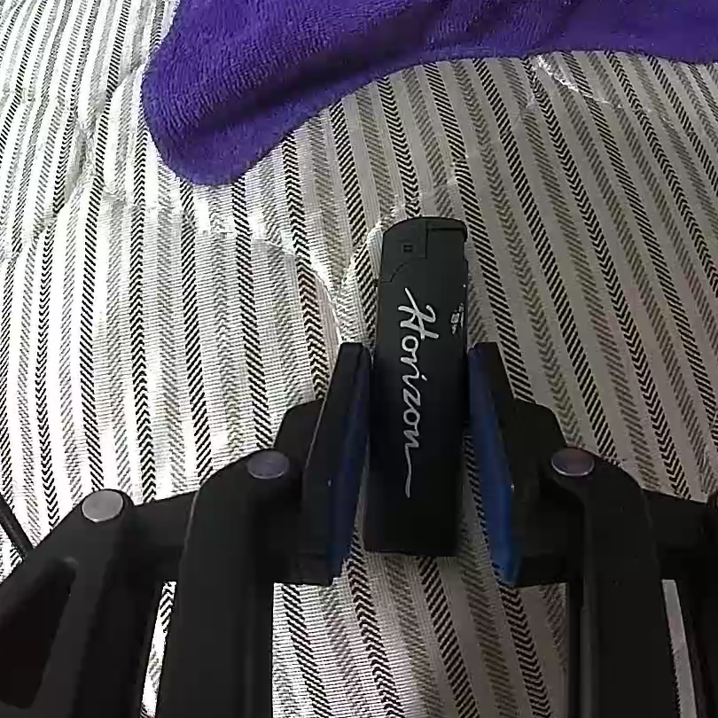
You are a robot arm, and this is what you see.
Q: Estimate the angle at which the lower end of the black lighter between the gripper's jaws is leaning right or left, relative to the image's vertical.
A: left by 2°
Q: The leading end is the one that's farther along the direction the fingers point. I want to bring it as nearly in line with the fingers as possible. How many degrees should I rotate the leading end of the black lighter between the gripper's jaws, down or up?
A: turn it down by 52°
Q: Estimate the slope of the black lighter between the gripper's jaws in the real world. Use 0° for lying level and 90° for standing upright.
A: 5°
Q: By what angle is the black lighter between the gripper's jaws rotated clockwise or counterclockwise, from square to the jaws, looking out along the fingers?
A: clockwise by 3°
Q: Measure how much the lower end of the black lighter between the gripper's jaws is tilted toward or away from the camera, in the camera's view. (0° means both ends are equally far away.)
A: toward by 5°
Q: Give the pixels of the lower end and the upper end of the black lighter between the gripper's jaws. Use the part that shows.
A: (411, 555) and (424, 217)
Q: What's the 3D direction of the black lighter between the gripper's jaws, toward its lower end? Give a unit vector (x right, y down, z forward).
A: x=-0.06, y=0.99, z=-0.13
